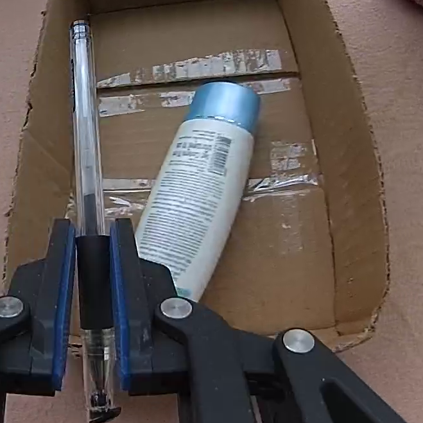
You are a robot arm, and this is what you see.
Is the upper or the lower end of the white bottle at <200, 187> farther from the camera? upper
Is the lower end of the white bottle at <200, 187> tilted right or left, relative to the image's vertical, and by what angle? left by 19 degrees
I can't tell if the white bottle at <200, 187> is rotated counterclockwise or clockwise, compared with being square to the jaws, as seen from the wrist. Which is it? clockwise
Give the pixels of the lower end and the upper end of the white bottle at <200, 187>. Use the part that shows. <162, 289> and <232, 82>
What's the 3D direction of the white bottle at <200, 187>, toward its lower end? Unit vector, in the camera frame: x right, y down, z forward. x=-0.29, y=0.90, z=-0.32
